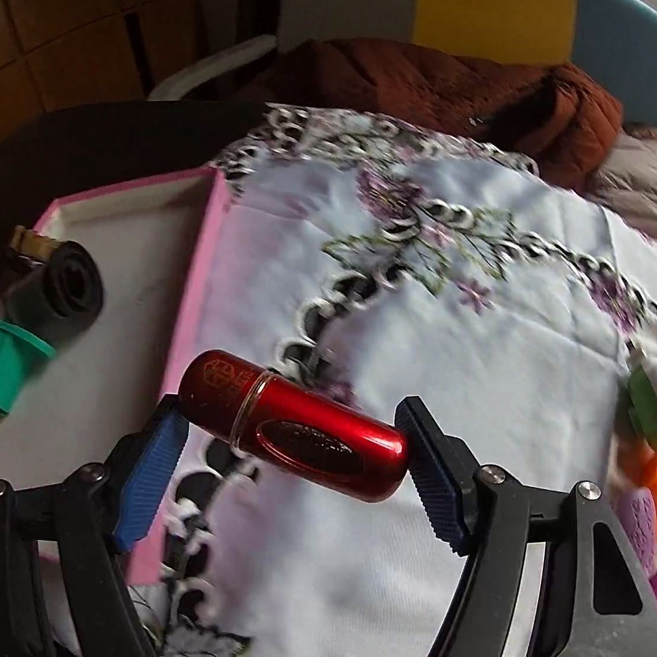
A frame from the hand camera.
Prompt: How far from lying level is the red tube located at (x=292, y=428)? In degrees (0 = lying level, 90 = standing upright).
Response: 6°.

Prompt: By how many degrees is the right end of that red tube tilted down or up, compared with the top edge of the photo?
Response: Down by 25°.

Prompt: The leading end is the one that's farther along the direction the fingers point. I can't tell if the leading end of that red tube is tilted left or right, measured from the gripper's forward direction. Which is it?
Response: Left.

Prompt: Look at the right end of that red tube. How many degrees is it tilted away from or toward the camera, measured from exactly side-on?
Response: Toward the camera by 5°.

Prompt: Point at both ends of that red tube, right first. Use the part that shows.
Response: (x=404, y=476) and (x=184, y=373)

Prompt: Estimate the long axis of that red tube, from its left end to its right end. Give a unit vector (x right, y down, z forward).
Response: [0.91, 0.39, -0.11]

